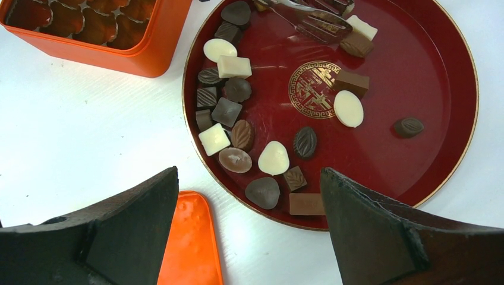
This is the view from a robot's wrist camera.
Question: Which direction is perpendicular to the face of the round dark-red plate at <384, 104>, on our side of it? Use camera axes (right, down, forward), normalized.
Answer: x=-0.08, y=-0.20, z=-0.98

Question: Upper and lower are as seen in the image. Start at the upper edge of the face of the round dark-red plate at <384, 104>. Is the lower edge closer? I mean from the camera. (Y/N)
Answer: Y

